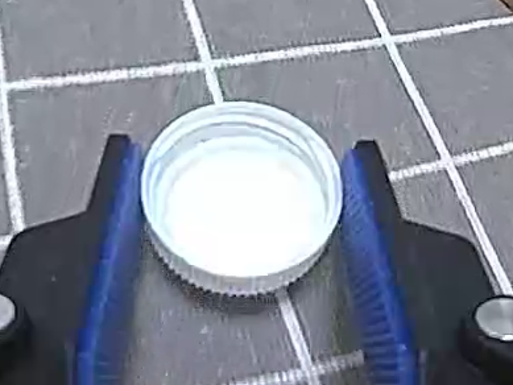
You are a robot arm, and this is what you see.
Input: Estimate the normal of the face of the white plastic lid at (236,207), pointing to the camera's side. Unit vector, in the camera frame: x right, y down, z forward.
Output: (0.18, -0.35, -0.92)
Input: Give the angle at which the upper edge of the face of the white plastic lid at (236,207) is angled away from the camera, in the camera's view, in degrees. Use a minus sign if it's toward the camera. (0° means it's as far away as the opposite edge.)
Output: 20
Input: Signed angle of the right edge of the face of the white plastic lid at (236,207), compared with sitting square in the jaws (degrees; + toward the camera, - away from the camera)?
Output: -9
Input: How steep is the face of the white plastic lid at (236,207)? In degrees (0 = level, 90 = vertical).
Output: 8 degrees
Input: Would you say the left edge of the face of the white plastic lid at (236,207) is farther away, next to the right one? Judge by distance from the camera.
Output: no
